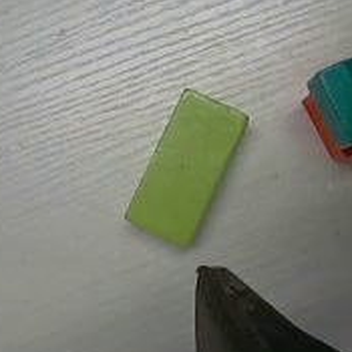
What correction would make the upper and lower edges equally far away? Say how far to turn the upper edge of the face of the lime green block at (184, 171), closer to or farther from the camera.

turn it closer to the camera by 1 degree

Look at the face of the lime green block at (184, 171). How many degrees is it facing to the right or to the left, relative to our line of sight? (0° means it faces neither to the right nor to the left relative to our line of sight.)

right by 1 degree

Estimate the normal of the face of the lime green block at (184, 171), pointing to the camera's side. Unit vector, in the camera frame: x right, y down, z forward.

[0.01, -0.02, -1.00]

